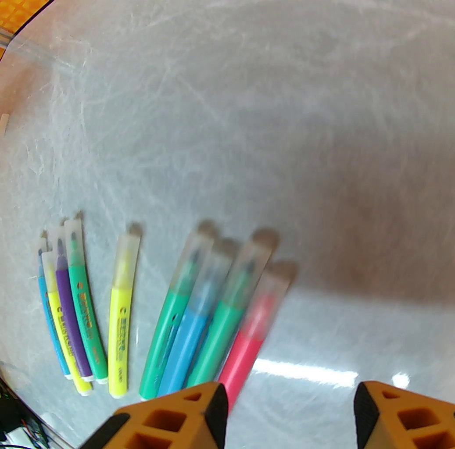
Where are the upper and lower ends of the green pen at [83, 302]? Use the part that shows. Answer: [72, 219] and [105, 383]
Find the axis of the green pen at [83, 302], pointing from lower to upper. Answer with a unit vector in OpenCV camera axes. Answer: [-0.15, -0.98, 0.11]
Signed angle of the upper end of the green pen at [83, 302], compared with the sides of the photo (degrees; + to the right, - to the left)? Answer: -11
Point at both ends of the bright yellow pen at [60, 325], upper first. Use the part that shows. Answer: [46, 251] and [84, 396]
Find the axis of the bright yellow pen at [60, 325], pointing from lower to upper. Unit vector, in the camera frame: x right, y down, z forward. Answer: [-0.21, -0.97, 0.15]
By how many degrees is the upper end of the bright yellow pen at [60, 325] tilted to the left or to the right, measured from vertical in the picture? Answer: Left by 15°
